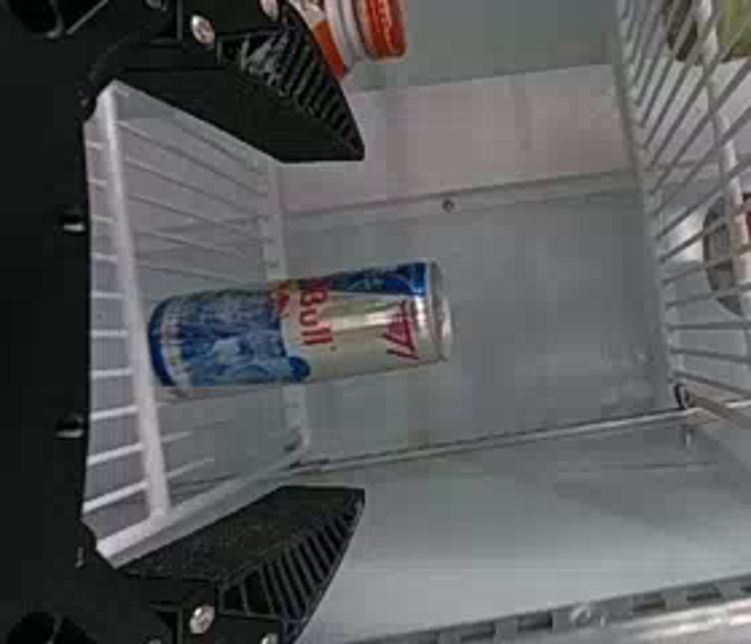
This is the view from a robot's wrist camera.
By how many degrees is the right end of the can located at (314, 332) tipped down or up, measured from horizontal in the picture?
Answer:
Up by 8°
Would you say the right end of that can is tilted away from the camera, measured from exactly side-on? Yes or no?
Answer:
No
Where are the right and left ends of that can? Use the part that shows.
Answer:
(449, 313) and (153, 354)
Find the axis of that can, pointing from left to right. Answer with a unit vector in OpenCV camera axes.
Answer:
x=0.95, y=-0.14, z=-0.27
